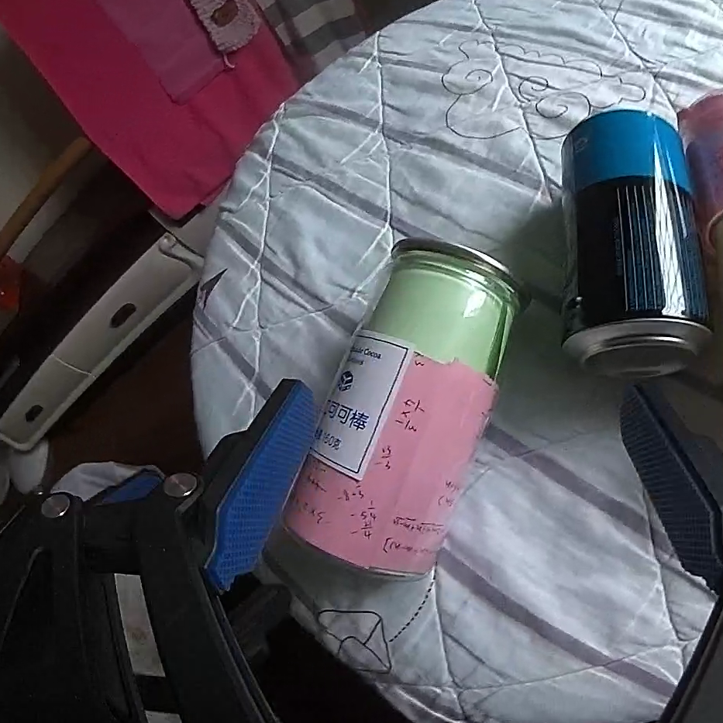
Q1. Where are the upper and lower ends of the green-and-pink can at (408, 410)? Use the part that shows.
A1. (463, 244) and (355, 574)

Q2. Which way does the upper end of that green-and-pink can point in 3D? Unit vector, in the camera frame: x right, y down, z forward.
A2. x=0.34, y=-0.93, z=0.13

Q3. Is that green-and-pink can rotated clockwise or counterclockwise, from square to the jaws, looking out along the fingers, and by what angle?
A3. 21 degrees clockwise

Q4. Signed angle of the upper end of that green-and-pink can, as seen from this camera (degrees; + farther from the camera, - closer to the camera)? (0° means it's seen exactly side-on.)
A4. 4

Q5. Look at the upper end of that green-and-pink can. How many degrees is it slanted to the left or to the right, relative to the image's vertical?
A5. 18 degrees to the right

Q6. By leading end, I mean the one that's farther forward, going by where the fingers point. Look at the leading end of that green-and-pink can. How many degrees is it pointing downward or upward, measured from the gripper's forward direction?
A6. 52 degrees upward

